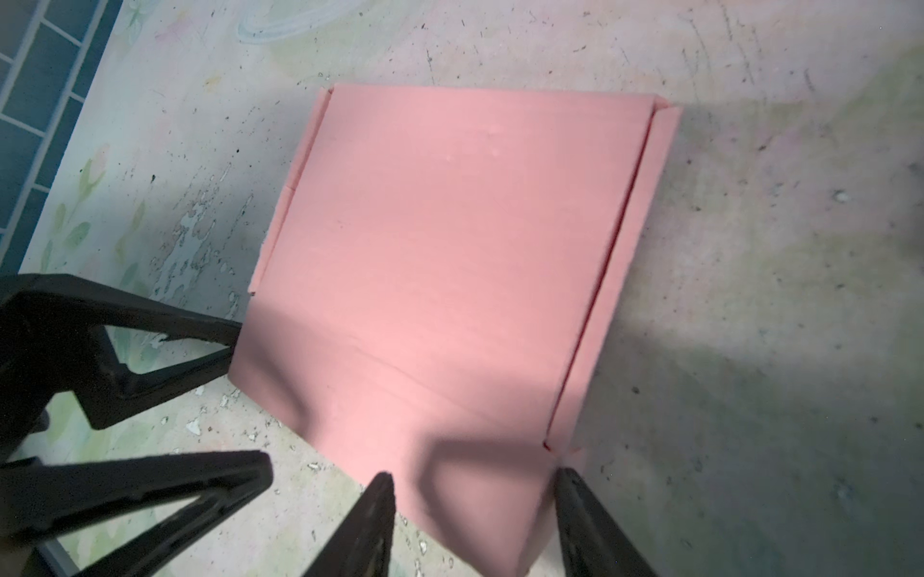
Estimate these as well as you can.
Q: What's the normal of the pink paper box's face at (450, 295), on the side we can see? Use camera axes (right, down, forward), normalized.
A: (-0.41, -0.21, -0.89)
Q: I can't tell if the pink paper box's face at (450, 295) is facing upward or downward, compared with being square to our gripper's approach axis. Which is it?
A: Up
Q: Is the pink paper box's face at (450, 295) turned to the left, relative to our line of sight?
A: Yep
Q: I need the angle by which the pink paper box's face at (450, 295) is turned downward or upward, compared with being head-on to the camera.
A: 13 deg up
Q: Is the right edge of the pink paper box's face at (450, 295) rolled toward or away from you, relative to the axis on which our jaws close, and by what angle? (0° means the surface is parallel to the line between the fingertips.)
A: 24 deg toward
